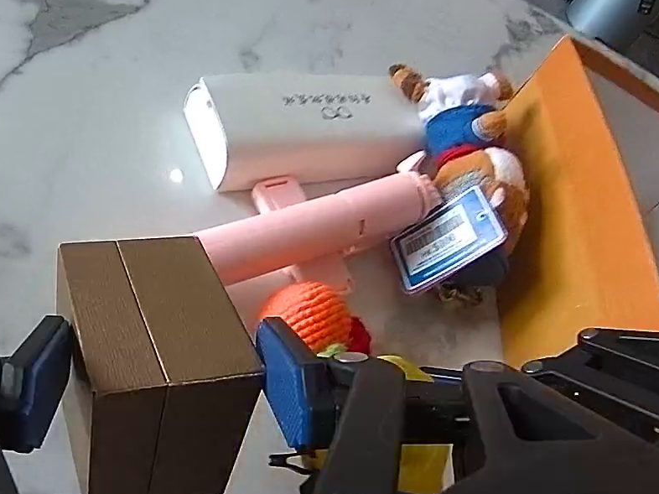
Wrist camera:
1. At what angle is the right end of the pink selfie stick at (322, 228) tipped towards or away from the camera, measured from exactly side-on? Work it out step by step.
Ends: right (437, 190); left (205, 264)
Axis, left to right (right, down, forward): x=0.82, y=-0.27, z=0.51
Result: 32° away from the camera
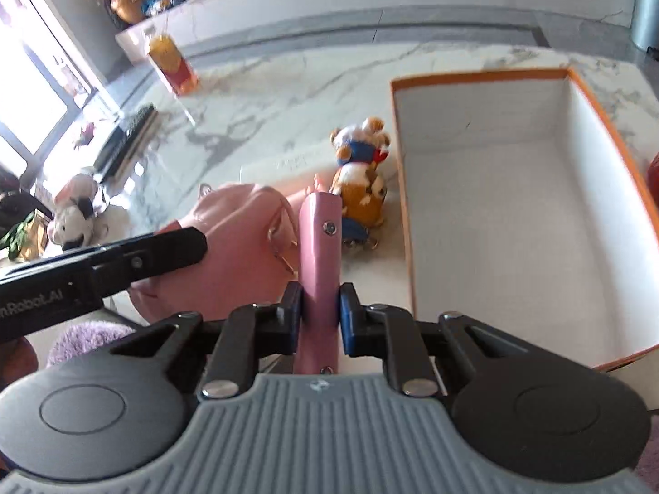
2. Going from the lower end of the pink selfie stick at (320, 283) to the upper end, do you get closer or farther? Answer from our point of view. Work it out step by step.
Ends: upper (321, 192); lower (319, 374)
Axis, lower to upper (right, down, forward): x=0.00, y=-0.95, z=0.31
Result: farther
